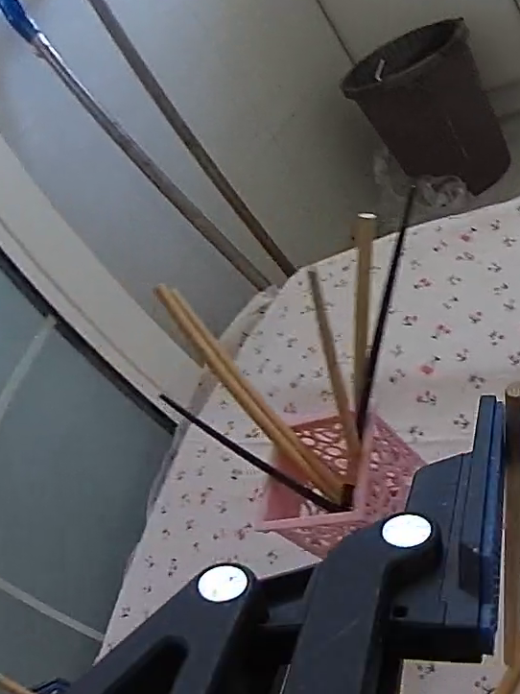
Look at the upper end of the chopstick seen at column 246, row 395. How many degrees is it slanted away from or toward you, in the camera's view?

5 deg away.

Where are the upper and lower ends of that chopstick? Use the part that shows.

column 159, row 285 and column 342, row 499

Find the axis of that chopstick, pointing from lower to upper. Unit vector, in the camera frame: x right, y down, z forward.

x=-0.65, y=-0.75, z=0.12

